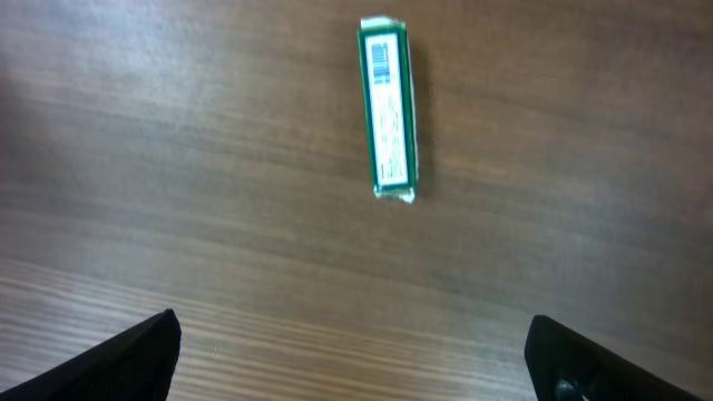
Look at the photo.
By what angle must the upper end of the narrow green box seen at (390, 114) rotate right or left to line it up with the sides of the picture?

turn it right by 4 degrees

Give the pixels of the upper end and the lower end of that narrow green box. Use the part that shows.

(384, 15) and (396, 203)

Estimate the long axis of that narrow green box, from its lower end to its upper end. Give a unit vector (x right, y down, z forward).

(-0.09, -0.97, -0.22)

